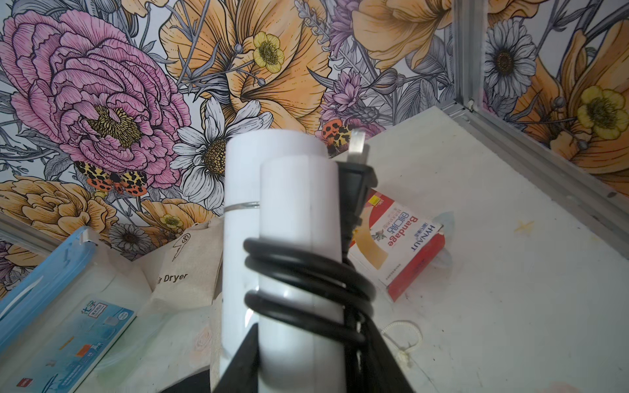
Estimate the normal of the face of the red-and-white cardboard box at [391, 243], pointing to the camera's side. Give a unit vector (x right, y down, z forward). [-0.44, -0.64, -0.63]
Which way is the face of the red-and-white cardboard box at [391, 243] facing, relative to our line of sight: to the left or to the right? left
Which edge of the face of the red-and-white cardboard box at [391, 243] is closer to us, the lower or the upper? lower
